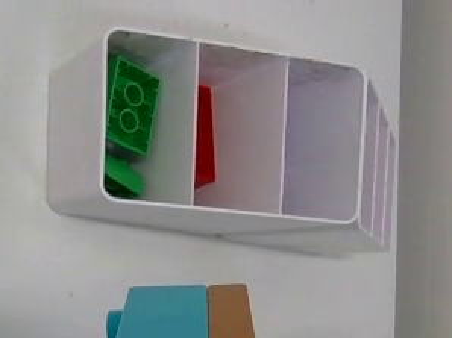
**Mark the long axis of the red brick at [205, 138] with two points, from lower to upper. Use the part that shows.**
[205, 188] and [206, 85]

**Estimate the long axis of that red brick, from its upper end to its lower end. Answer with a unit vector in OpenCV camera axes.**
(0.00, 0.96, -0.29)

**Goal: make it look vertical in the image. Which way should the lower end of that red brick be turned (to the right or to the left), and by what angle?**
0 degrees.

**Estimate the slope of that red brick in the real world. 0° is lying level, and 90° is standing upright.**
4 degrees.

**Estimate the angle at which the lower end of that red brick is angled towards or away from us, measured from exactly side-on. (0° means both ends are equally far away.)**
Towards by 20 degrees.

